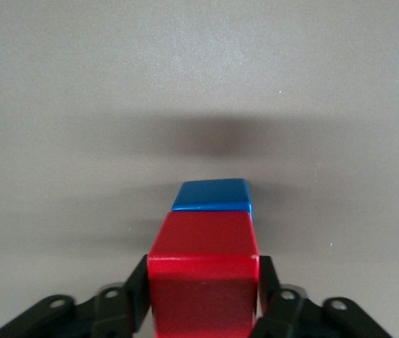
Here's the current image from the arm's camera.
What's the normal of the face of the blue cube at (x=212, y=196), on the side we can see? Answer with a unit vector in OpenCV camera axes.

(-0.08, -0.95, -0.31)

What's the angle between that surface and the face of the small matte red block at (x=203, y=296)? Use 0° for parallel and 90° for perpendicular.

84 deg

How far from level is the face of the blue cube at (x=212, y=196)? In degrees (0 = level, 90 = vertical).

87 deg

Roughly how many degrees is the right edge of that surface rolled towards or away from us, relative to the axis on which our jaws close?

towards us by 2 deg

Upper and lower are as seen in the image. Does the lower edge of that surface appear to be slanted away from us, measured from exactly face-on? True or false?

false

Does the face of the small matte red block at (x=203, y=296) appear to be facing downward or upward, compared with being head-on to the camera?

downward

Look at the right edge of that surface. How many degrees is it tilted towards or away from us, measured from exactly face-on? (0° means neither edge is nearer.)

towards us by 7 deg

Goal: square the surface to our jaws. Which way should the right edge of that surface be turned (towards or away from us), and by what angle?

turn it away from us by 2 deg

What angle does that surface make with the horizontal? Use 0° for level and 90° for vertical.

4 deg

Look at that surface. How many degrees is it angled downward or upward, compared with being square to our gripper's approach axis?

downward by 7 deg

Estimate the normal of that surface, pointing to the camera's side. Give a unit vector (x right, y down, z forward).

(-0.12, 0.23, -0.97)

